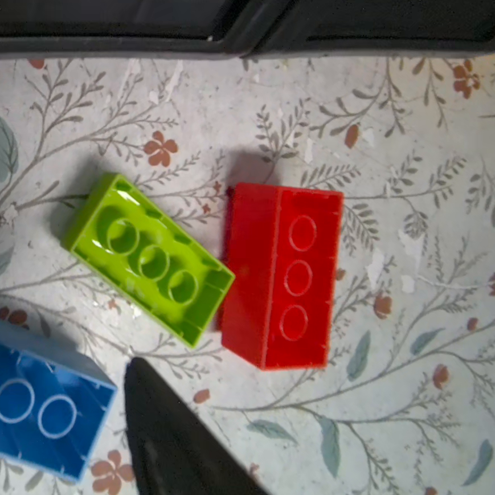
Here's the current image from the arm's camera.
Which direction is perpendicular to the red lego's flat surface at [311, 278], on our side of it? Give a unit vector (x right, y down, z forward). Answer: x=0.69, y=0.18, z=-0.70
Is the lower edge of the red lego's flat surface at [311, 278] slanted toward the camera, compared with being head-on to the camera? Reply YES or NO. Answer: NO
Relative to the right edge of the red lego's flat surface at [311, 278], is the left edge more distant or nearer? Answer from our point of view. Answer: nearer
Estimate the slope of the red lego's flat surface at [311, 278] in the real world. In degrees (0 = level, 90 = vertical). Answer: 3°
